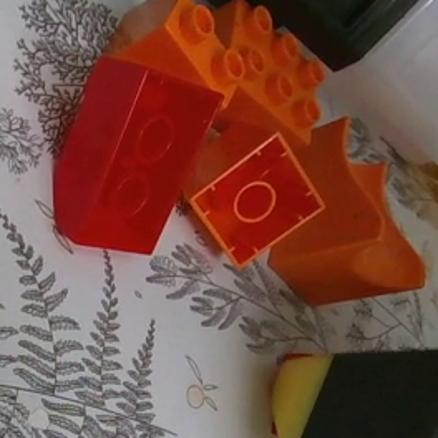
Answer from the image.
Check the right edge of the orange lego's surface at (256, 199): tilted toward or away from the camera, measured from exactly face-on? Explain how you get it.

Normal (right, down, forward): [0.27, 0.29, -0.92]
Result: away

